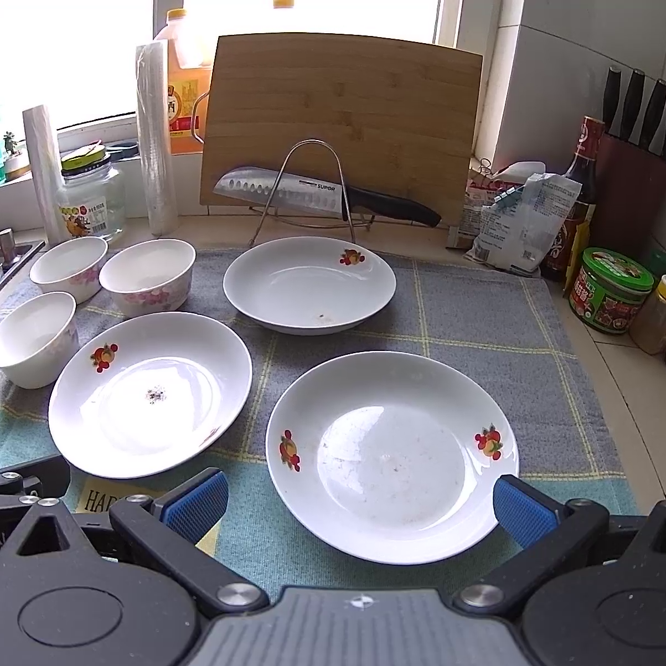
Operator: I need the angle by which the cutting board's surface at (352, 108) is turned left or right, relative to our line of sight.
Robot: 1° left
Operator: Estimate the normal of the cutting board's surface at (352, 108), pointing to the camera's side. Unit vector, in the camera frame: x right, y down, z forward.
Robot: [-0.06, 0.35, -0.94]
